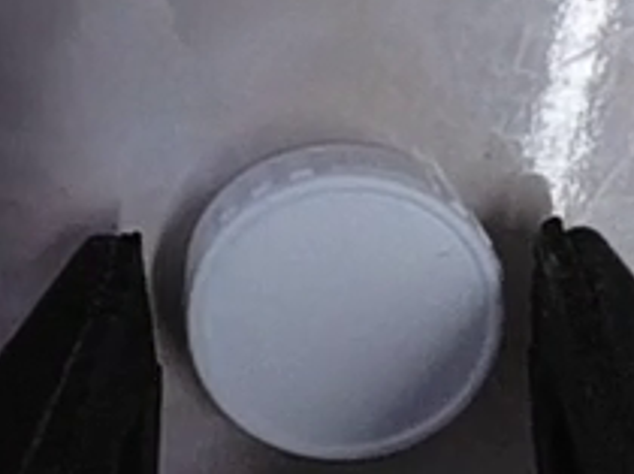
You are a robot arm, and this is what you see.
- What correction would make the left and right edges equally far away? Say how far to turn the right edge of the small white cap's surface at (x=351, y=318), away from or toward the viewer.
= turn it 5° toward the viewer
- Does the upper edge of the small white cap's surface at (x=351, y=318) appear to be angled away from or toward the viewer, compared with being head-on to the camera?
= toward the viewer
